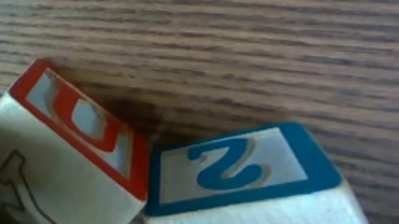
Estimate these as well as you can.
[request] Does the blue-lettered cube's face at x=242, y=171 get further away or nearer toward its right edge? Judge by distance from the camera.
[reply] nearer
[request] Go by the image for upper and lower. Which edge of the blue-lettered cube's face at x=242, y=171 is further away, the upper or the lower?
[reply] the upper edge
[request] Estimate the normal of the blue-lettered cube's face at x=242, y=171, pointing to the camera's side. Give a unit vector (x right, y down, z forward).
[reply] x=-0.32, y=-0.90, z=-0.30
